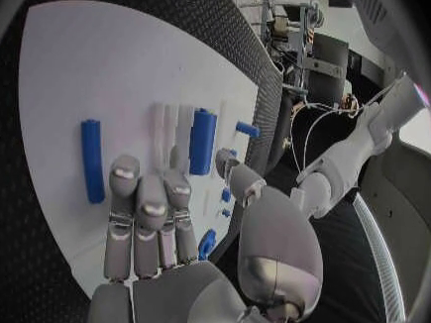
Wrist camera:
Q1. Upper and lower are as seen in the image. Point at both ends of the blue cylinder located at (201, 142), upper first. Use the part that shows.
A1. (206, 110) and (197, 175)

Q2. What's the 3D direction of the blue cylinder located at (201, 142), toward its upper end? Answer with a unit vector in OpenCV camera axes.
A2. x=0.20, y=-0.92, z=-0.33

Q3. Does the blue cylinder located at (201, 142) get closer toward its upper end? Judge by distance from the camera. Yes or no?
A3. Yes

